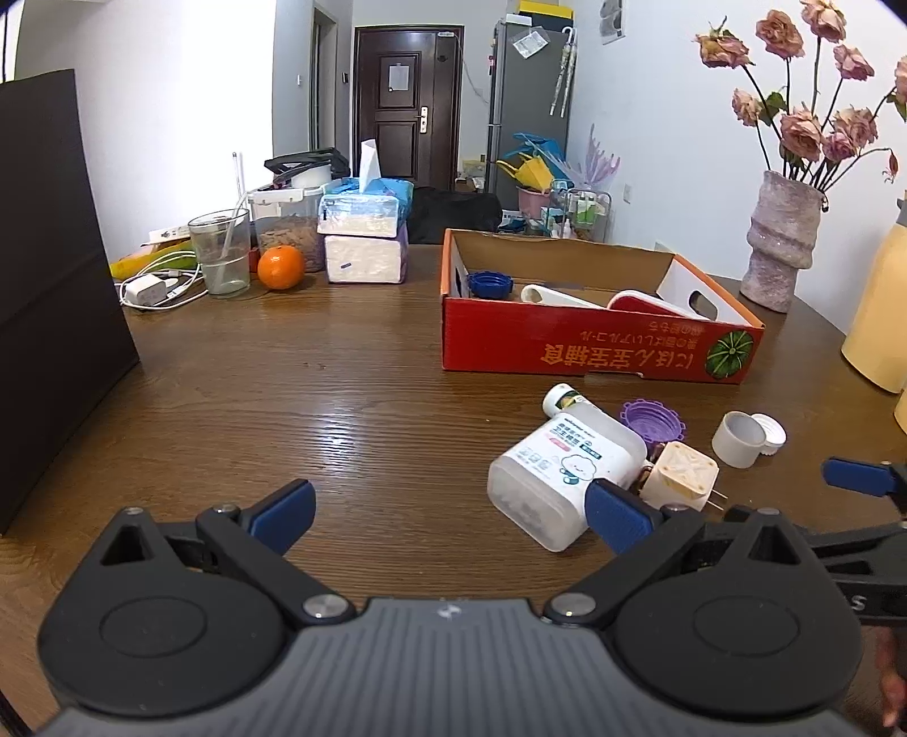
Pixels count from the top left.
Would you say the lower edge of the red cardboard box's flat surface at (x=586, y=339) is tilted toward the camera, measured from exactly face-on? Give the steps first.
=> Normal (right, down, forward): x=0.00, y=0.59, z=-0.81
Result: no
